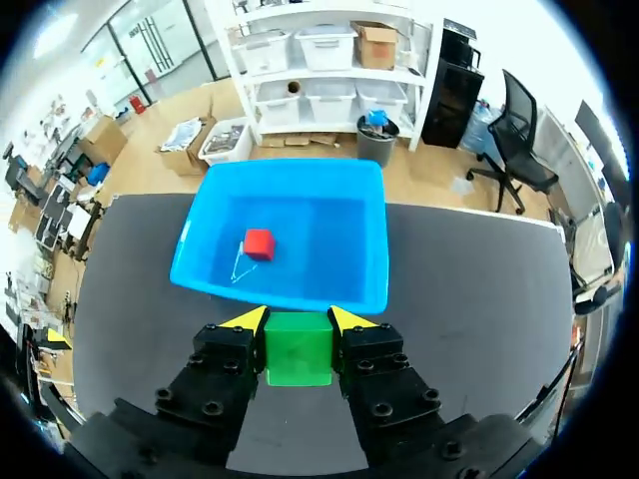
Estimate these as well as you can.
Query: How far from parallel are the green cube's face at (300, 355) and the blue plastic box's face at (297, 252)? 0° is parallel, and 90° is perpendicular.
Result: 18 degrees.
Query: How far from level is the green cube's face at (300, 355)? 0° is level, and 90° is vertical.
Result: 19 degrees.
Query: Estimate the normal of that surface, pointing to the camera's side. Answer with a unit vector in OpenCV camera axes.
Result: [0.14, -0.16, -0.98]
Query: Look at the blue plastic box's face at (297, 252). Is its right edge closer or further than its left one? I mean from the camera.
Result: Closer.
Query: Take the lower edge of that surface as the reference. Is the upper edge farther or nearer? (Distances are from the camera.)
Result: Farther.
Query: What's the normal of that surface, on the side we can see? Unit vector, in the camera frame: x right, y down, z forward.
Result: [-0.08, -0.39, -0.92]
